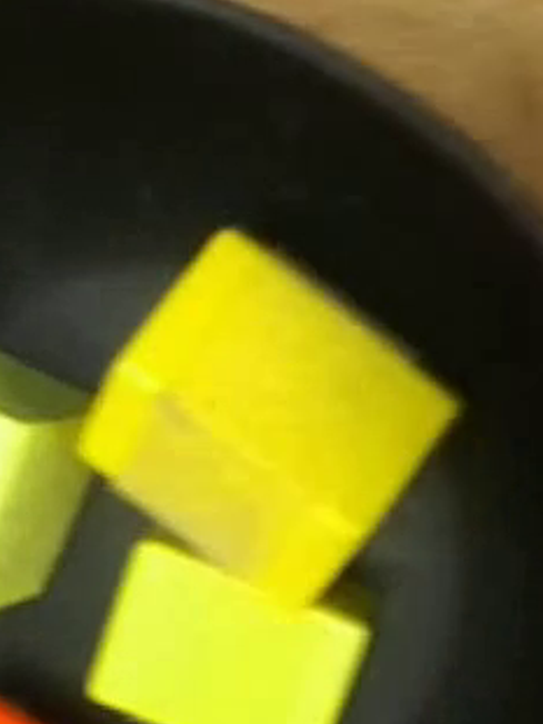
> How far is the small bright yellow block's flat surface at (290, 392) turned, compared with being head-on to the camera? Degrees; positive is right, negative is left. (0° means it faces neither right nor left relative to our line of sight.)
7
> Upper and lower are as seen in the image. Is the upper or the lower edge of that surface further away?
Upper
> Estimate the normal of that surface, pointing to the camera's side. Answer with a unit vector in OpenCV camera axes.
x=0.11, y=-0.22, z=-0.97
